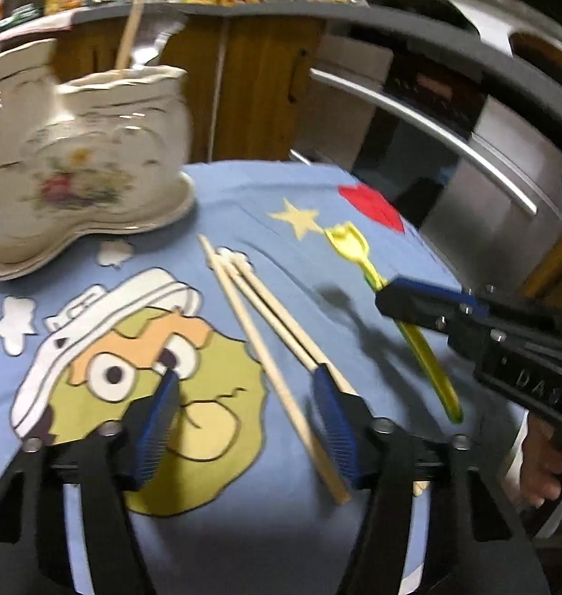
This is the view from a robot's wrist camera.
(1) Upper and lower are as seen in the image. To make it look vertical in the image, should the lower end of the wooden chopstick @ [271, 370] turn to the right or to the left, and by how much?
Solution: Turn it 28 degrees left
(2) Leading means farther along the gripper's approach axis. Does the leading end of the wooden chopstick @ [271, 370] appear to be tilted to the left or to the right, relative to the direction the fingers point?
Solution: Left
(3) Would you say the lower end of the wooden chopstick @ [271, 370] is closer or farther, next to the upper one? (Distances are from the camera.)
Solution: Closer
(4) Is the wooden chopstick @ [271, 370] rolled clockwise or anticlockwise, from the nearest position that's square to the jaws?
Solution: Anticlockwise
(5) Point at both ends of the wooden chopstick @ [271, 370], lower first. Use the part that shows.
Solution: [343, 503] and [200, 234]
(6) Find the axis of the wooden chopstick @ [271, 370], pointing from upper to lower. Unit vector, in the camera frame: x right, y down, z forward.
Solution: x=0.47, y=0.75, z=-0.46
